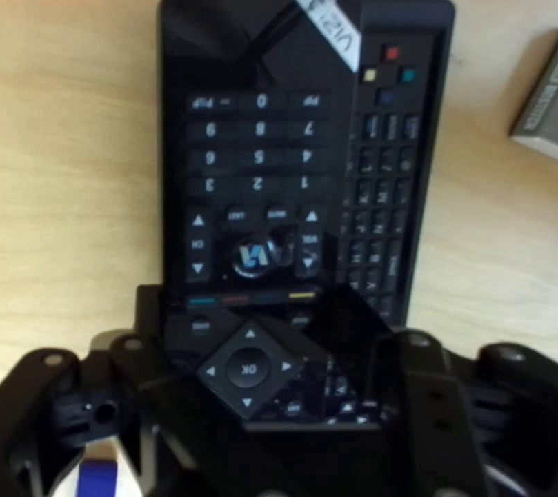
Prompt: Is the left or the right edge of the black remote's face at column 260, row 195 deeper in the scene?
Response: right

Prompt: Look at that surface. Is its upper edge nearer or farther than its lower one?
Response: nearer

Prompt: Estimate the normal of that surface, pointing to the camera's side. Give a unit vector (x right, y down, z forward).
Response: [0.31, 0.23, -0.92]

